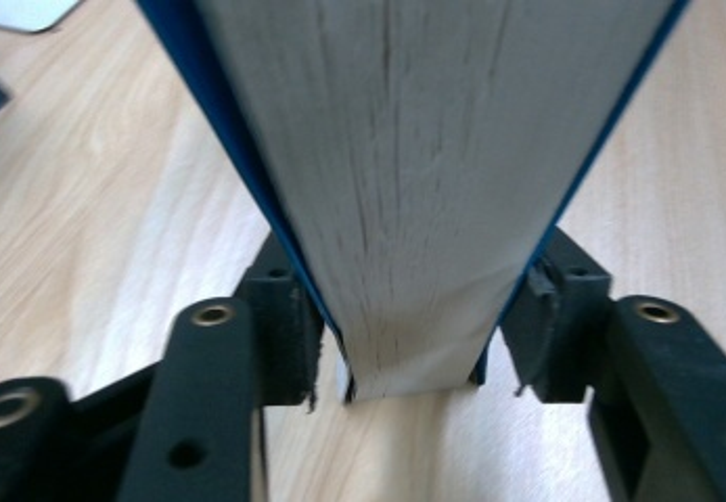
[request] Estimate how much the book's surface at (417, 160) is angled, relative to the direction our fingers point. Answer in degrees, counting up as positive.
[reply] -37
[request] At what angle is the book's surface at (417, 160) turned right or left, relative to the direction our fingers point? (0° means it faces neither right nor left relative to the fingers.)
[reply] 6 deg right
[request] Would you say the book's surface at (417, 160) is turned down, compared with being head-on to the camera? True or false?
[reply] true
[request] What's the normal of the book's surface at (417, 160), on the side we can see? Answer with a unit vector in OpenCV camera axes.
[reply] x=0.06, y=0.81, z=-0.58
